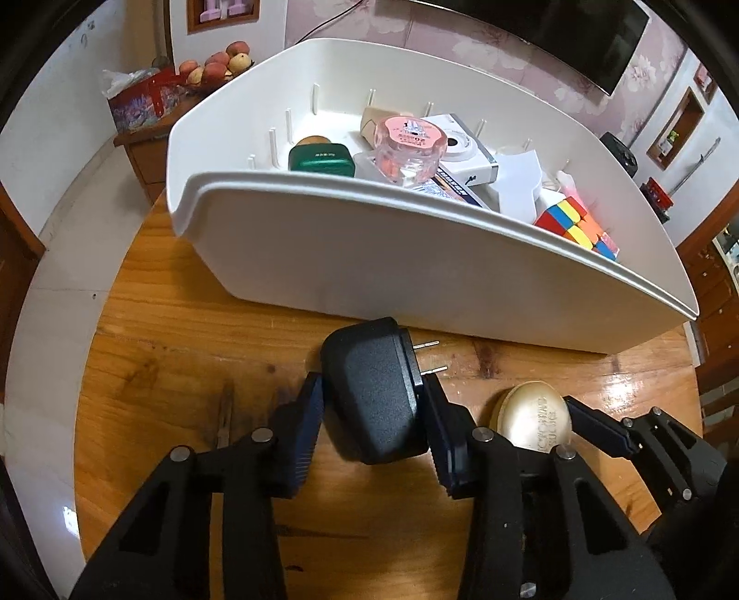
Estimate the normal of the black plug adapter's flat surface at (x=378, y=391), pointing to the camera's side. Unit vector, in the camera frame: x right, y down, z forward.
x=0.05, y=-0.34, z=-0.94
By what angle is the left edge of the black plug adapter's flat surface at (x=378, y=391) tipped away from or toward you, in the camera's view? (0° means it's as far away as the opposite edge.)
toward by 4 deg
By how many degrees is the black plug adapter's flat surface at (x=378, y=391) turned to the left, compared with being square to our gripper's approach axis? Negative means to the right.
-2
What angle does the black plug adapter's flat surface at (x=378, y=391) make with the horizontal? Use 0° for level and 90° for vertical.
11 deg
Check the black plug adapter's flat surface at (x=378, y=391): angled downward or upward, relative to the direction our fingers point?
up
